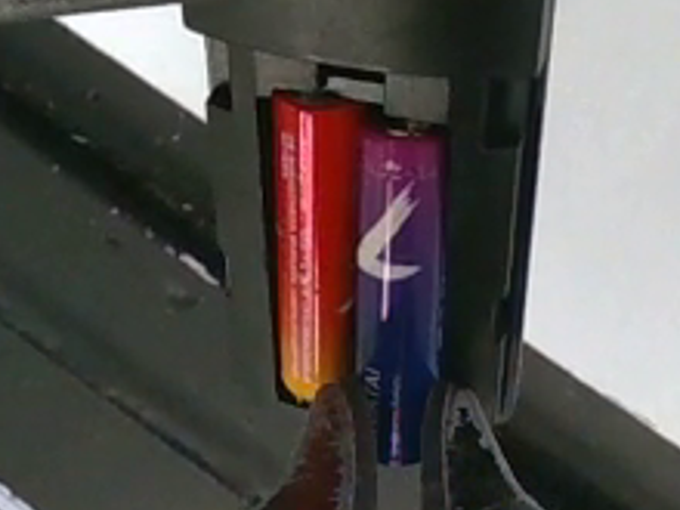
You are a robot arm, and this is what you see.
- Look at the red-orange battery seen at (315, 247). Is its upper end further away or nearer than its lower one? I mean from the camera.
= Nearer
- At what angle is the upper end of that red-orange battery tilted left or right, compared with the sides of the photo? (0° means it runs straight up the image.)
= 1° left
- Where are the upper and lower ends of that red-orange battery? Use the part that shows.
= (313, 94) and (318, 400)
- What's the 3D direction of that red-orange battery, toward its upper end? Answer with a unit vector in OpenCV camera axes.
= (0.00, -0.86, -0.51)
